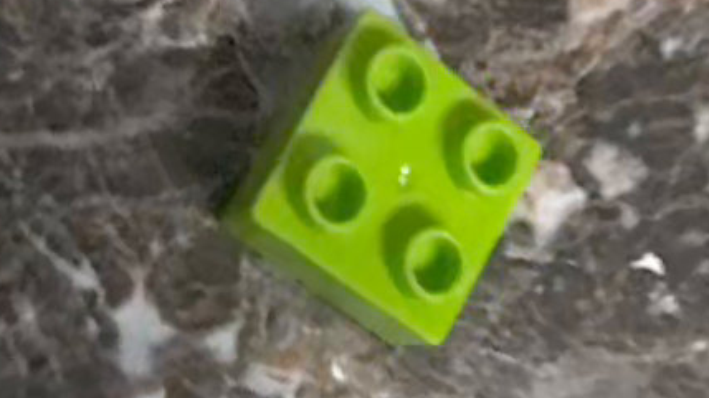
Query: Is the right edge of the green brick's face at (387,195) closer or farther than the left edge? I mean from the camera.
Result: farther
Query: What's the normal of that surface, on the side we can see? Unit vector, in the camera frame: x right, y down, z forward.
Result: (0.31, -0.06, -0.95)
